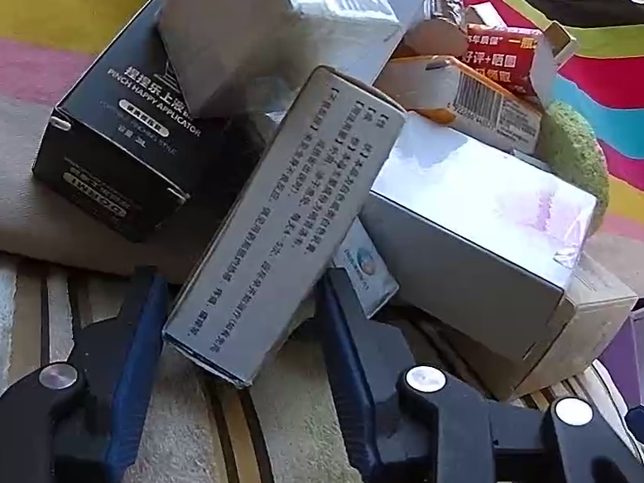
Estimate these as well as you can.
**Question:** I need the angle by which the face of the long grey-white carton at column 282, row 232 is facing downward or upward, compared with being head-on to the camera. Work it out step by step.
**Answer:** Normal (right, down, forward): (0.05, 0.11, -0.99)
Result: down by 5 degrees

